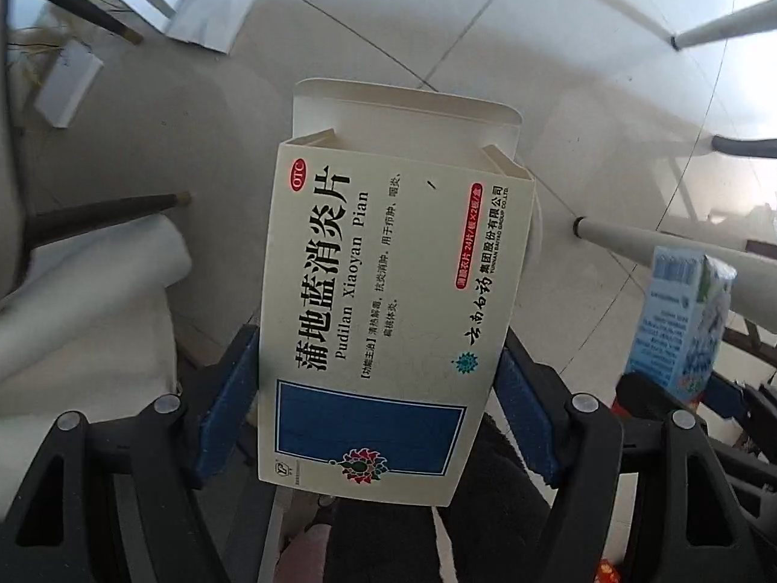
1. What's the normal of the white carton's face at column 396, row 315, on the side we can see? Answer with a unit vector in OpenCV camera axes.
[0.00, 0.23, -0.97]
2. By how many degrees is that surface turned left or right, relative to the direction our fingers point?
left by 3°
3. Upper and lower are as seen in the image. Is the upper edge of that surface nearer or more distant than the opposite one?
nearer
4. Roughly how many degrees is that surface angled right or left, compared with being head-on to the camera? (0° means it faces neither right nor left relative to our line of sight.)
right by 1°
